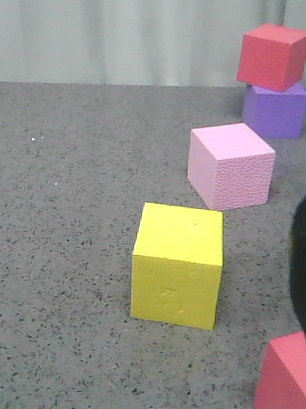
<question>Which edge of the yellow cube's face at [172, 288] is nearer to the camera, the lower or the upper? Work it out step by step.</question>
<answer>Normal (right, down, forward): (-0.13, 0.59, -0.80)
Result: Upper</answer>
